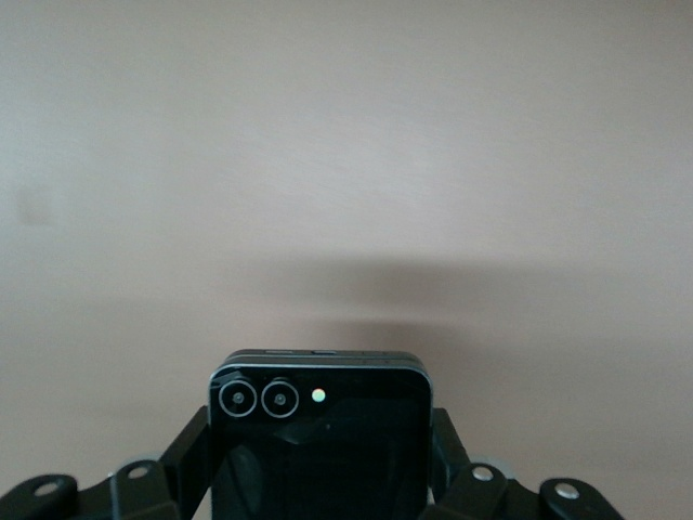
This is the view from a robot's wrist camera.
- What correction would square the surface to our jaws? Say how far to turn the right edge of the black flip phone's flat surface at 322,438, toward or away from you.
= turn it 1 degree toward me
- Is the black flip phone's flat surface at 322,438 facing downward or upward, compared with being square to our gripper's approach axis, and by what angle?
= 0 degrees
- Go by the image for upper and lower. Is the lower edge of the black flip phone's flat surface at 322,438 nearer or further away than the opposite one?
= further away
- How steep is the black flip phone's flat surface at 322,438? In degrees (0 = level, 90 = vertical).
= 7 degrees
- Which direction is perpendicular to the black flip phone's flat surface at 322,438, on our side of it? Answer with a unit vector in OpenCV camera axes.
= [0.02, 0.08, -1.00]
